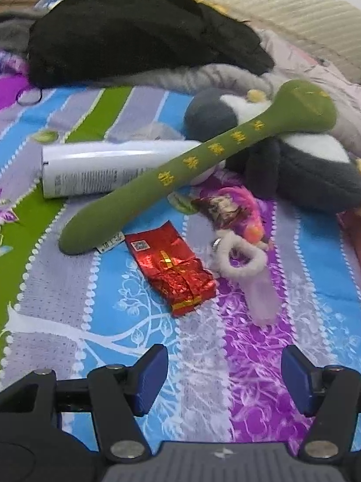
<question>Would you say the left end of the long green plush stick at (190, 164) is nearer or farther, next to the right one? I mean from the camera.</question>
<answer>nearer</answer>
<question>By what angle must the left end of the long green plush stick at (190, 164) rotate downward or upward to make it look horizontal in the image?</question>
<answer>turn it upward by 30 degrees</answer>
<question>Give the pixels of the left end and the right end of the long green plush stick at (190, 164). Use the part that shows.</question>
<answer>(60, 249) and (328, 94)</answer>
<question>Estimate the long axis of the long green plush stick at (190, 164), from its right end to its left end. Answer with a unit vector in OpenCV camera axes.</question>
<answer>(-0.74, 0.55, -0.38)</answer>
